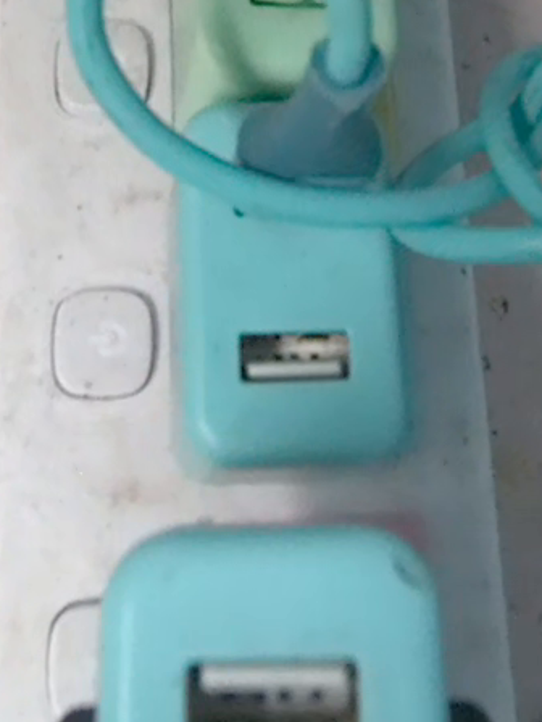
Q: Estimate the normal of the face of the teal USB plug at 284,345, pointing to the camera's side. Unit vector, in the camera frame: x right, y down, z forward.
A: [0.11, 0.02, -0.99]
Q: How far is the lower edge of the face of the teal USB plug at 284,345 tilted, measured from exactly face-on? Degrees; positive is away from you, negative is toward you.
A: 1
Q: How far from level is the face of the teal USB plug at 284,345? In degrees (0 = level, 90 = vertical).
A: 8°.
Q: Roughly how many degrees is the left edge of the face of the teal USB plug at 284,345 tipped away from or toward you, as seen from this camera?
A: 7° toward me.
